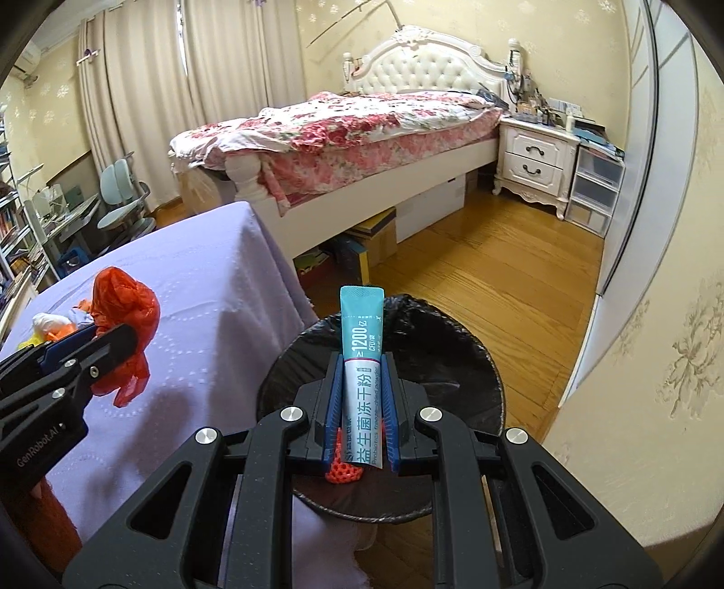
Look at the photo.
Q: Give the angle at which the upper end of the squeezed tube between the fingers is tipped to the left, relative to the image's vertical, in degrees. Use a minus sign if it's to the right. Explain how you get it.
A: Ends: upper (364, 286); lower (360, 468)
Result: -1
